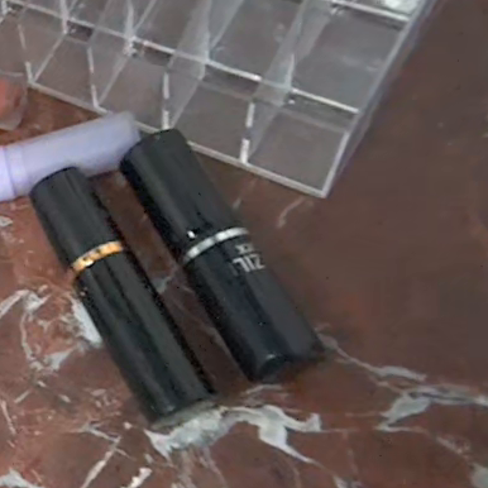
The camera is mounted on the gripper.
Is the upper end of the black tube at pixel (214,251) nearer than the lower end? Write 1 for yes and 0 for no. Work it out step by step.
Ends: upper (142,140); lower (292,371)
Axis, lower to upper (right, down, forward): x=-0.50, y=-0.80, z=0.33
Result: 0
